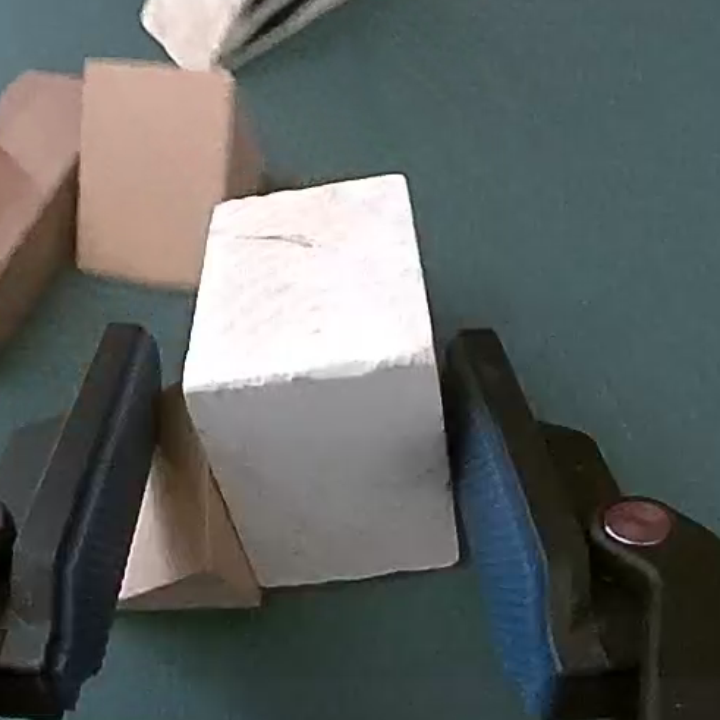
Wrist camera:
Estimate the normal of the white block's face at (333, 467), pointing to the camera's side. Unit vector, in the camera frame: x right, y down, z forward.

x=0.06, y=0.64, z=-0.77

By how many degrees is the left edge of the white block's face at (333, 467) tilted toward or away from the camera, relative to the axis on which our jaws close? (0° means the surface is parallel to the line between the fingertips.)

0 deg

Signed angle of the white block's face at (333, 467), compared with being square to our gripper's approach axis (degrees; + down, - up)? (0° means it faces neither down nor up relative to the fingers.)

9

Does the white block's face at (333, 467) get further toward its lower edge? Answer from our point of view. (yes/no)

yes

